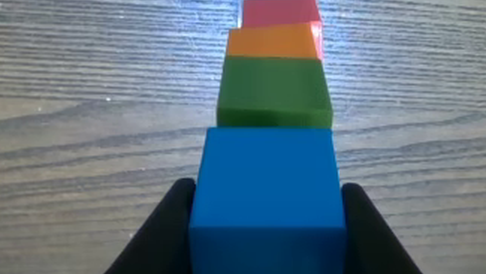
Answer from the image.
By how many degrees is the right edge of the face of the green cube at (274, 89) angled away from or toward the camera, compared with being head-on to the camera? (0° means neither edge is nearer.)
0°
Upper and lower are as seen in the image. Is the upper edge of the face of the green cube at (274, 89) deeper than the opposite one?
yep
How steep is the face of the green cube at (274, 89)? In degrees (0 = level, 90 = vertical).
85°
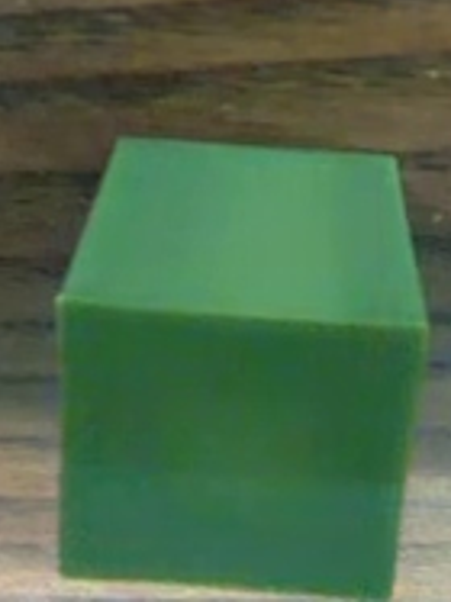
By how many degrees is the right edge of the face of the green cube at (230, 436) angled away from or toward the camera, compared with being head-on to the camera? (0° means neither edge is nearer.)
toward the camera by 3°
